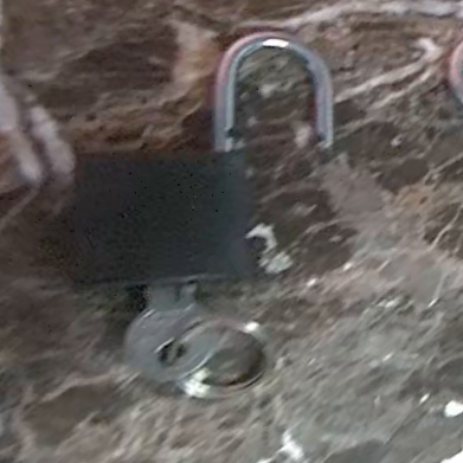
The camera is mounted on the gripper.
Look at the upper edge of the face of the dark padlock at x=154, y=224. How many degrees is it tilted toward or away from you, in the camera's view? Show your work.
Normal (right, down, forward): (0.06, -0.12, -0.99)
Result: away by 7 degrees

